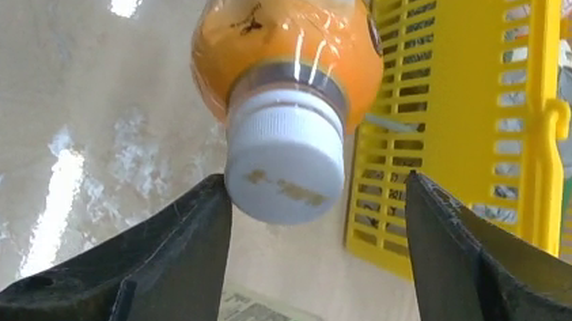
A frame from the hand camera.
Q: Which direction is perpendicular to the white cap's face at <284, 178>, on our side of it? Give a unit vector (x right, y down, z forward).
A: [-0.03, 0.68, -0.73]
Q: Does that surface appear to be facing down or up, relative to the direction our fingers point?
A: Up.
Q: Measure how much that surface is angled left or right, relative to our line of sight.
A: Left by 3 degrees.
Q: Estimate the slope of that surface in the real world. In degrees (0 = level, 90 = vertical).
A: 52 degrees.
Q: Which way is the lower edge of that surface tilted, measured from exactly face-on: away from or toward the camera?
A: Away.
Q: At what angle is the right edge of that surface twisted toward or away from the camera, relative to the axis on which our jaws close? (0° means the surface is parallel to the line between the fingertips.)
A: Away by 1 degree.
